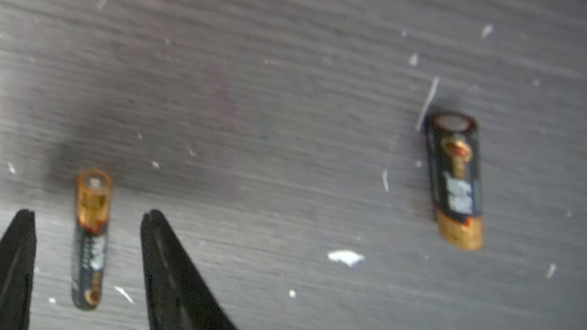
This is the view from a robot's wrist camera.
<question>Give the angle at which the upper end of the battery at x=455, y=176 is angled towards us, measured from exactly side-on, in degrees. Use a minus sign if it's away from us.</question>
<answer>39</answer>
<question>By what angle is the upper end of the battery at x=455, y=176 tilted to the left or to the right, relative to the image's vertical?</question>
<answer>5 degrees to the left</answer>
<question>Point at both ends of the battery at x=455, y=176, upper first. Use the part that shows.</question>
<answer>x=450, y=111 and x=461, y=248</answer>
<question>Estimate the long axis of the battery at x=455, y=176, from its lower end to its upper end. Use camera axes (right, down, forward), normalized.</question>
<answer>(-0.10, -0.77, -0.63)</answer>
